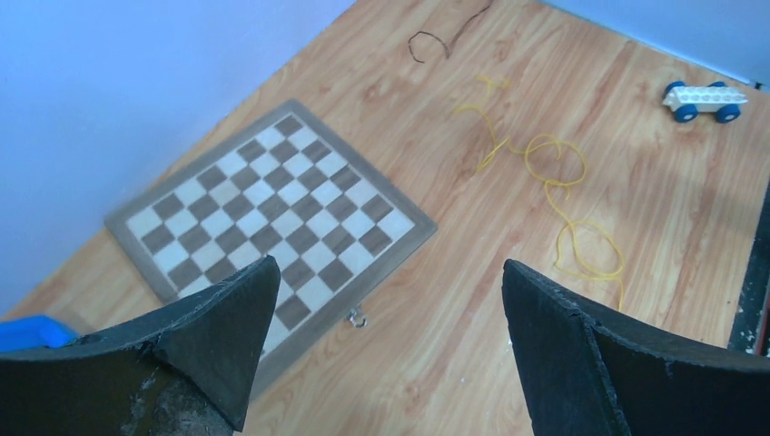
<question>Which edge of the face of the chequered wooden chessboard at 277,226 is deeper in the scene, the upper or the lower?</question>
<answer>the upper edge</answer>
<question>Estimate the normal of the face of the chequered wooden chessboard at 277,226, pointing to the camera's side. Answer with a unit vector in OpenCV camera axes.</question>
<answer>x=0.01, y=-0.46, z=-0.89</answer>
